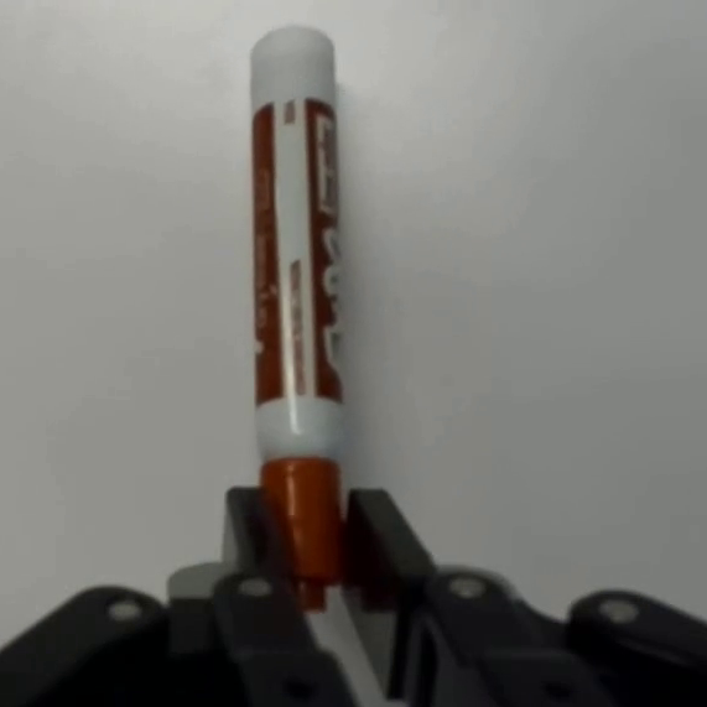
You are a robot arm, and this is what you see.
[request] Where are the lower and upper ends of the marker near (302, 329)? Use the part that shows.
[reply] (309, 609) and (294, 26)
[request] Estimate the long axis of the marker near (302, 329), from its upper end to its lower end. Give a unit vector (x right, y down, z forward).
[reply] [0.05, 0.96, -0.29]
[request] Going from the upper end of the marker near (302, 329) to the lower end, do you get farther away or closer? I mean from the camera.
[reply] Closer
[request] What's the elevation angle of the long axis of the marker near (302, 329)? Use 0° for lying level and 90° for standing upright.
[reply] 13 deg
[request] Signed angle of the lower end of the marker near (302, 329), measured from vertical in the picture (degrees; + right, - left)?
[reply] 1
